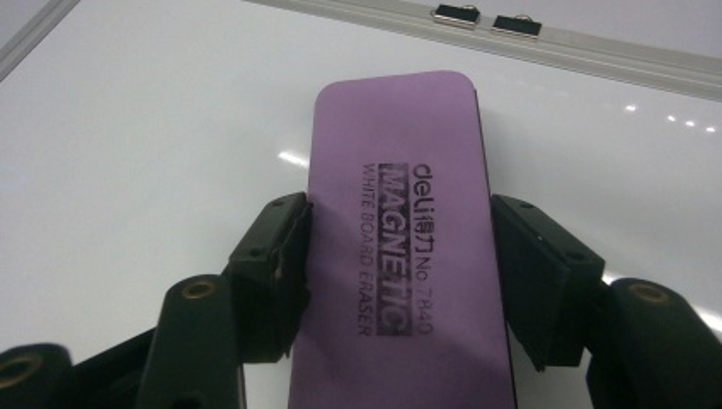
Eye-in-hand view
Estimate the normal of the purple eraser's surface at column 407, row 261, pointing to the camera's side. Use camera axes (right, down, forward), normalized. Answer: (-0.16, -0.34, -0.93)
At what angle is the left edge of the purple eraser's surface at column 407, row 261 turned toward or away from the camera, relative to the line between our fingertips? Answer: away by 10 degrees
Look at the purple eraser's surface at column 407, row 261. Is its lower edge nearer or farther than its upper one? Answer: nearer
